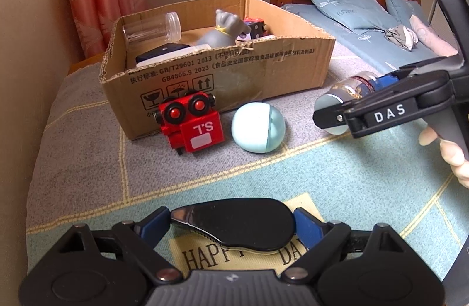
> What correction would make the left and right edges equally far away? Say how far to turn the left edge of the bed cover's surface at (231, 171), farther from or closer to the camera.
Turn it 1° farther from the camera
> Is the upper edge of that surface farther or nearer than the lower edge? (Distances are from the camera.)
Farther
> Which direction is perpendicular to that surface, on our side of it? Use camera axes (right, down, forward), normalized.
[0.03, -0.59, -0.81]
